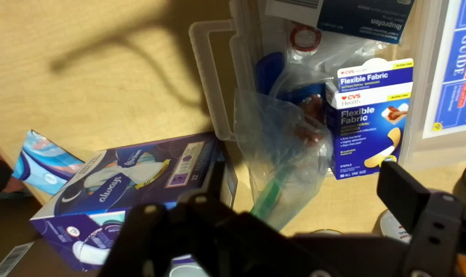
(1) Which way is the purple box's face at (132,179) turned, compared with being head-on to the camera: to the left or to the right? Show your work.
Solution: Normal (right, down, forward): x=-0.27, y=-0.84, z=-0.48
Result: To the left.
